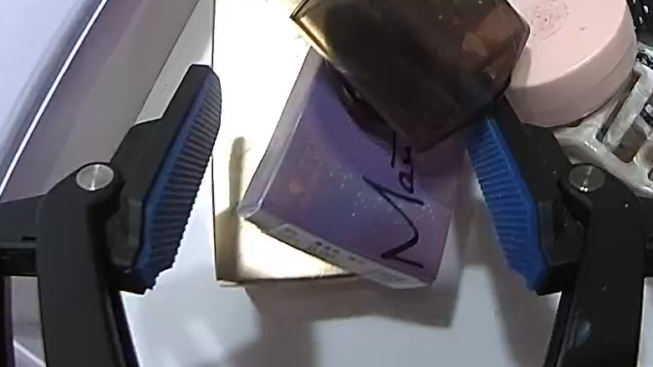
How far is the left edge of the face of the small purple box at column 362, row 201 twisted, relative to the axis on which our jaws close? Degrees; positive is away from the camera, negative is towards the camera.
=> -25
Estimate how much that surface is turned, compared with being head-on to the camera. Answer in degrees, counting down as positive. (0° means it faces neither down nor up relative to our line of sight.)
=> -3
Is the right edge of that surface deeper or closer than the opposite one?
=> deeper
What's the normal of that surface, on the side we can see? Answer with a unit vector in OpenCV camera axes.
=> x=0.42, y=-0.08, z=-0.91
